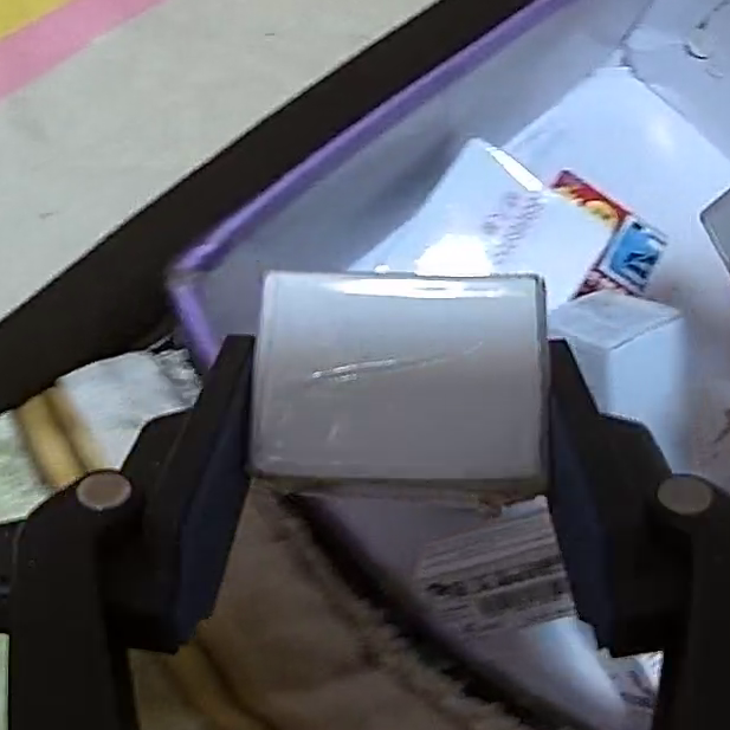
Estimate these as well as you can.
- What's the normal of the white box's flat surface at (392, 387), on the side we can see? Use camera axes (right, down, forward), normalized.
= x=0.06, y=-0.14, z=-0.99
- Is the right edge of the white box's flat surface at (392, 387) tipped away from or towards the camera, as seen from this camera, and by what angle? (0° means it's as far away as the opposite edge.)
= Away by 5 degrees.
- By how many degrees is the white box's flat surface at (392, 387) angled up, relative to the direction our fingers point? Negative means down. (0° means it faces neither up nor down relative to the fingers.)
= 38
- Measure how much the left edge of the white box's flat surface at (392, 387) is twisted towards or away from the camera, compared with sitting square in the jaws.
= Towards by 5 degrees.
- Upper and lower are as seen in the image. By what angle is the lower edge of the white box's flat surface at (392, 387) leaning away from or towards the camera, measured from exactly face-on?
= Towards by 6 degrees.
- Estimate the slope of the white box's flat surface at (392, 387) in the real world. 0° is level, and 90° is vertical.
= 11 degrees.
